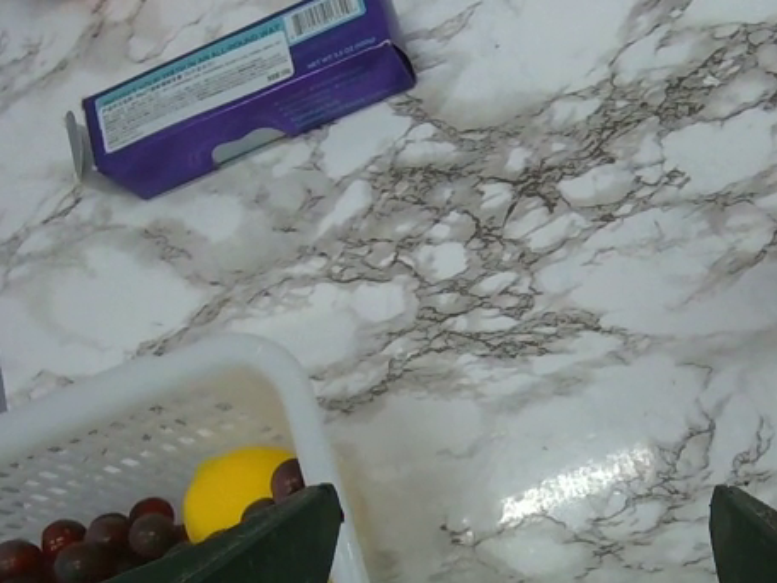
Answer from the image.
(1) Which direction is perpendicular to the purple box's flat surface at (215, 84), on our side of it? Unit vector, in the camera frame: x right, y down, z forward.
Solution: x=-0.39, y=-0.30, z=-0.87
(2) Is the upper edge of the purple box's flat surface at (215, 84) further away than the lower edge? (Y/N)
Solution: Y
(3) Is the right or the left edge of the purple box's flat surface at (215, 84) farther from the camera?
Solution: left
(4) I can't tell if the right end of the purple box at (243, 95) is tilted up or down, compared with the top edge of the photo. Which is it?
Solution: up
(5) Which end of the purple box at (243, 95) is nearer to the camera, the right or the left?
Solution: right
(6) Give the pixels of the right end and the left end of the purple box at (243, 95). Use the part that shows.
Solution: (400, 31) and (73, 166)
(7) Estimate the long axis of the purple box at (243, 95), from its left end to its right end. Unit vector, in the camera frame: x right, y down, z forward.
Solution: x=0.90, y=-0.34, z=-0.28
